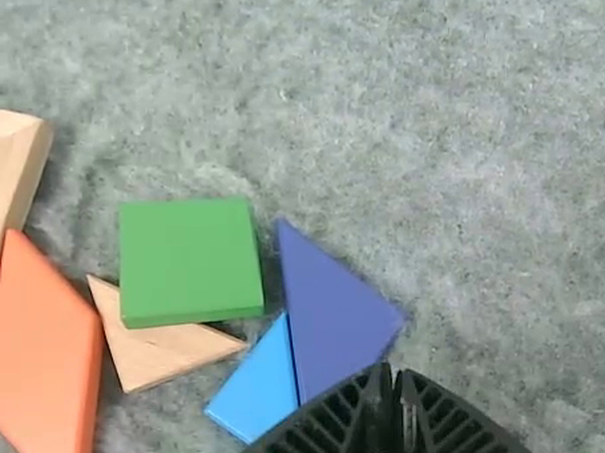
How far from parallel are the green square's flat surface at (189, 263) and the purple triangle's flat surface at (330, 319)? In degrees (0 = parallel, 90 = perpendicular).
6°.
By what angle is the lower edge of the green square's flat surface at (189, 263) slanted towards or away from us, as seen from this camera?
Towards by 23°.
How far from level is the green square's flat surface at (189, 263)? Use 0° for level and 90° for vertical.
6°.
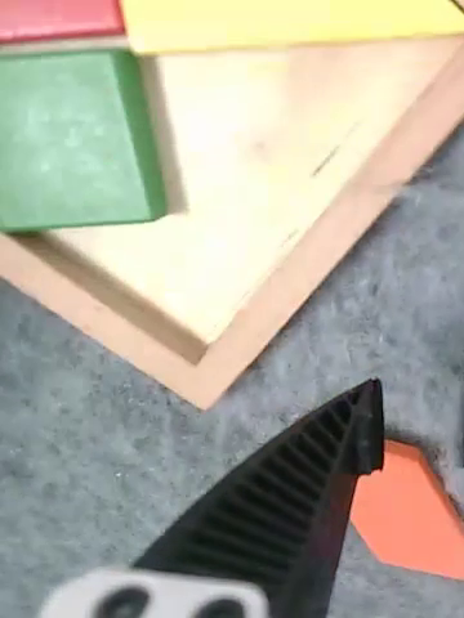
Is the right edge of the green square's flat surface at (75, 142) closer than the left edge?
Yes.
